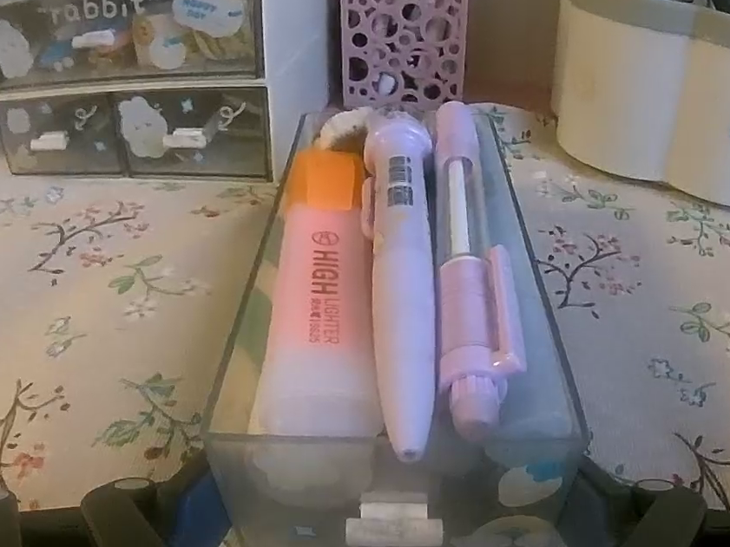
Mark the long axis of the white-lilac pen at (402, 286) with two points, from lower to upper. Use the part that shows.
(412, 461) and (392, 112)
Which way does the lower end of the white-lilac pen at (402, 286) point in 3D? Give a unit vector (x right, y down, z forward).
[-0.01, 0.62, -0.79]
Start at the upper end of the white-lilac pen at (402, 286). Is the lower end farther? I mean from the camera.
no
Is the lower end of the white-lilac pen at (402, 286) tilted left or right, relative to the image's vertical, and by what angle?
3 deg right
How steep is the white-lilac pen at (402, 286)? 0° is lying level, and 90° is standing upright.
2 deg
